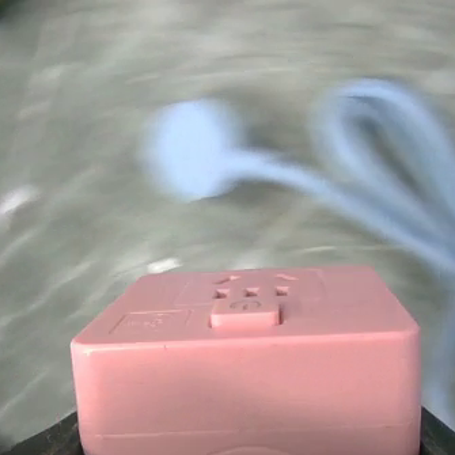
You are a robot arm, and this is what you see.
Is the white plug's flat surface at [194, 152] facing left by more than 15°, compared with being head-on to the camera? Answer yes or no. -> yes
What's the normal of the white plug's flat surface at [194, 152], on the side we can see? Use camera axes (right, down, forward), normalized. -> (-0.36, 0.11, -0.93)
